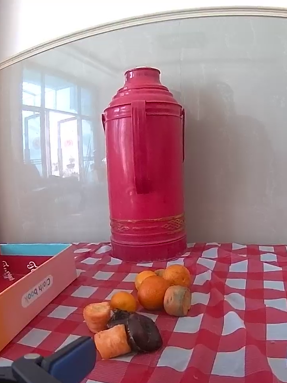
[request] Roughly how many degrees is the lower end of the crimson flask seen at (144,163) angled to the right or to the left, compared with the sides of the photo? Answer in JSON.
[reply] {"direction": "right", "degrees": 2}
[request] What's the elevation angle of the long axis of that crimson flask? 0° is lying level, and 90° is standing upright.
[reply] 88 degrees.
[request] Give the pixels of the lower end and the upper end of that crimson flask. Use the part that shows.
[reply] (148,260) and (143,67)
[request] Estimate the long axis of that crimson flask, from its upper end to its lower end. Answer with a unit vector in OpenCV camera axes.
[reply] x=0.05, y=0.99, z=0.13
